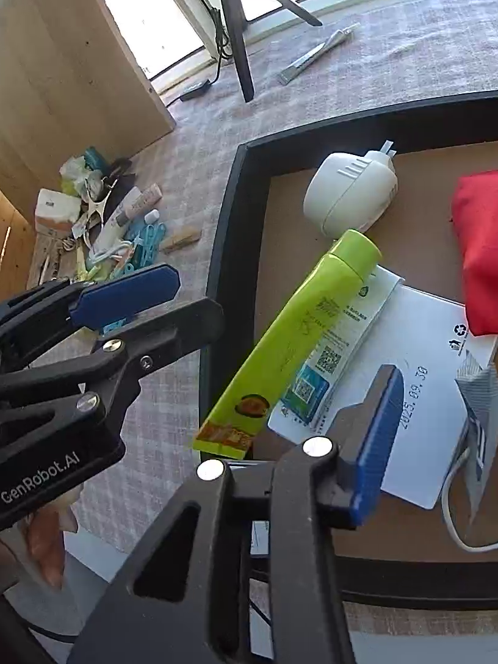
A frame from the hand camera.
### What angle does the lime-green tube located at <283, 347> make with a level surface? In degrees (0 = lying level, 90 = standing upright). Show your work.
Ends: upper <367, 238>; lower <209, 460>
Axis, lower to upper (right, down, forward): (0.60, -0.79, -0.14)
Up: (-0.61, -0.20, -0.77)
Result: 6°

